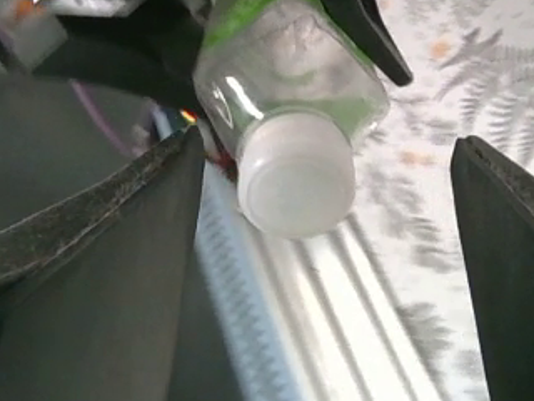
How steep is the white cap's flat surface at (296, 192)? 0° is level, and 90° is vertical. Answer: 51 degrees
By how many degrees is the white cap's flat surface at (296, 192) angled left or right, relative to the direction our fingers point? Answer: right by 4 degrees
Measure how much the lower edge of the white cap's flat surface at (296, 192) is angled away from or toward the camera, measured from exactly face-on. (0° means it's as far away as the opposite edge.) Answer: away from the camera by 25 degrees
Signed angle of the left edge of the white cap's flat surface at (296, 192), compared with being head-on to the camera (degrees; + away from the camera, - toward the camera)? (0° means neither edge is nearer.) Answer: 0
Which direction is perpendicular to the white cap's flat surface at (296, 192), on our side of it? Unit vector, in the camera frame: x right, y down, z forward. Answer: [-0.04, 0.44, -0.90]
